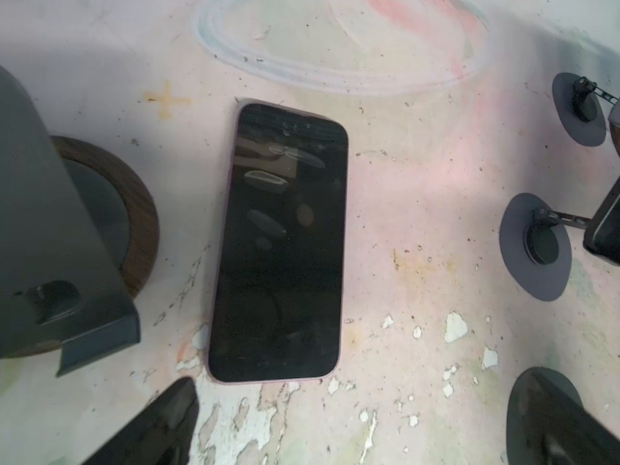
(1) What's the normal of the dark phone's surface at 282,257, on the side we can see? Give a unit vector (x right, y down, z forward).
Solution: (0.27, -0.15, -0.95)
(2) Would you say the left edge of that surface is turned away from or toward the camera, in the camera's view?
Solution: Toward the camera.
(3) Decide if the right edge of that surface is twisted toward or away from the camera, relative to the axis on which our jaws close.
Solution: Away from the camera.
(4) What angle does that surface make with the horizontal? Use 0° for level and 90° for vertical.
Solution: 1°.
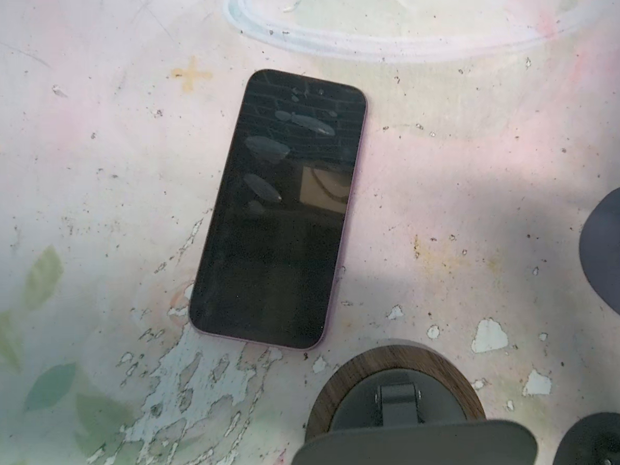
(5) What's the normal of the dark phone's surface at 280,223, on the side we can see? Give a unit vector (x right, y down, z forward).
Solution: (-0.15, -0.32, -0.94)
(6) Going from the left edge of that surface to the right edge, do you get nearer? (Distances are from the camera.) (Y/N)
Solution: Y
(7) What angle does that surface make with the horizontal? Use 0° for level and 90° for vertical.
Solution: 1°.
